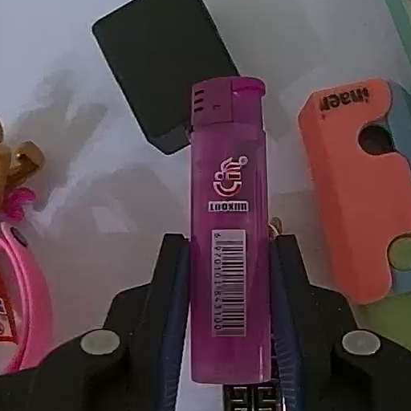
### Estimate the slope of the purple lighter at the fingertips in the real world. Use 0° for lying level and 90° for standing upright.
4°.

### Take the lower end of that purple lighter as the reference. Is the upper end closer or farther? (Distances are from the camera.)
Farther.

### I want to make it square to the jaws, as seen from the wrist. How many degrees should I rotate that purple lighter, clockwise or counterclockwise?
0°.

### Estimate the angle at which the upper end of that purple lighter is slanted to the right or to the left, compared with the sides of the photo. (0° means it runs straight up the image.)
0°.

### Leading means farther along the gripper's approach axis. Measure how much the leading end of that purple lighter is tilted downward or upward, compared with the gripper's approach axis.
51° upward.

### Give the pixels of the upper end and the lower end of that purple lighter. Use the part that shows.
(229, 76) and (231, 384)

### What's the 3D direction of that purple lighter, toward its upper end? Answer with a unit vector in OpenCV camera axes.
x=0.01, y=-0.97, z=0.24

